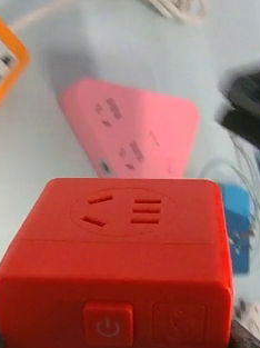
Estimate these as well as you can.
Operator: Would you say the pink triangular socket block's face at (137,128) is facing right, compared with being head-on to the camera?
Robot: Yes.
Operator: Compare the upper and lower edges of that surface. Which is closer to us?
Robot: Lower.
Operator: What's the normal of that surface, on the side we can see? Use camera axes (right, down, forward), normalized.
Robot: (0.56, -0.13, -0.82)
